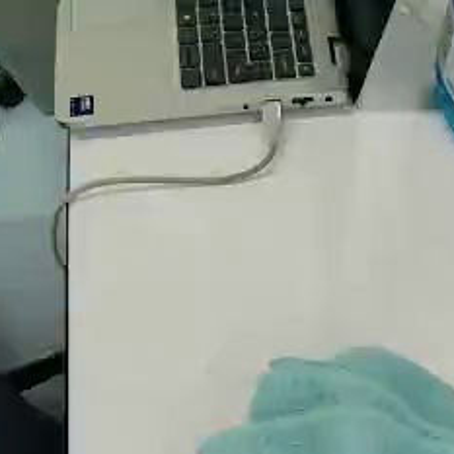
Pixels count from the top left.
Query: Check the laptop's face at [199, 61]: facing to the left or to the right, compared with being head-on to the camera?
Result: To the left.
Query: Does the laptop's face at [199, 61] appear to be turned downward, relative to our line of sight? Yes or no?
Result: No.
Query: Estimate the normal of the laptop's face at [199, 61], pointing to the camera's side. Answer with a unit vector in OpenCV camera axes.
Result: [-0.19, -0.62, -0.76]
